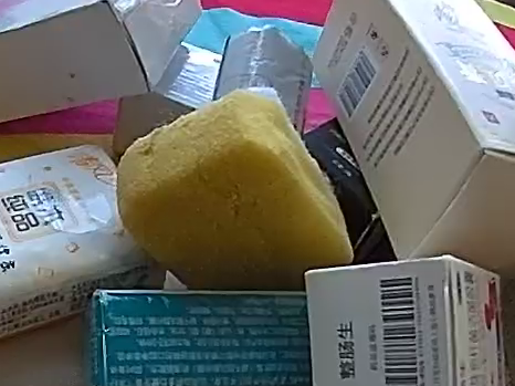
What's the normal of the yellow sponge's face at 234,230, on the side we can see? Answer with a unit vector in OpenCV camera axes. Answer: (0.16, 0.67, -0.73)
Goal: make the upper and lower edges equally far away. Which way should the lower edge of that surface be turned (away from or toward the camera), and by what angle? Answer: Turn it 46° toward the camera
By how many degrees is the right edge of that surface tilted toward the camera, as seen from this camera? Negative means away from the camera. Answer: -11
